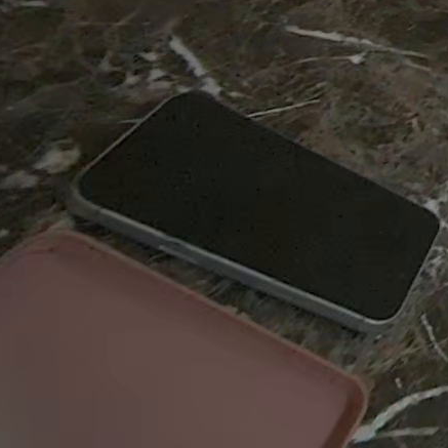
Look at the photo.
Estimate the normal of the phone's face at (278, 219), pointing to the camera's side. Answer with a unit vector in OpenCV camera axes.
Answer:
[0.41, -0.52, -0.75]
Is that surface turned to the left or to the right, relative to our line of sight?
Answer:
Right
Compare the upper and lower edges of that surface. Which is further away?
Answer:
Upper
